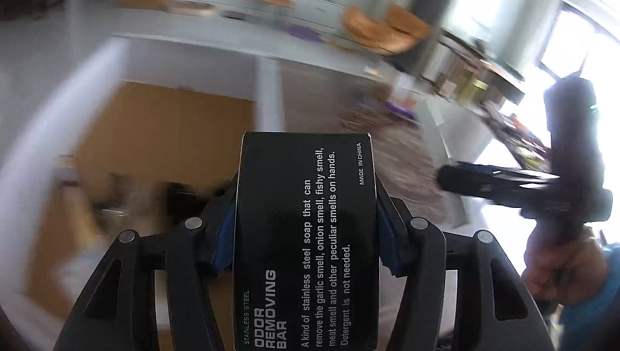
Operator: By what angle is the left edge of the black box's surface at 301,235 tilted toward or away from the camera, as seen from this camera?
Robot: 0 degrees.
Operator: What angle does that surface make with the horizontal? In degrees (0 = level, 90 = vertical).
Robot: 26 degrees.
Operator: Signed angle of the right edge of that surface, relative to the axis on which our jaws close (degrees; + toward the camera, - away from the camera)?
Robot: 0
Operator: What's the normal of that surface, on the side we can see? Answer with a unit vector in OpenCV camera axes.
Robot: x=0.04, y=-0.31, z=-0.95
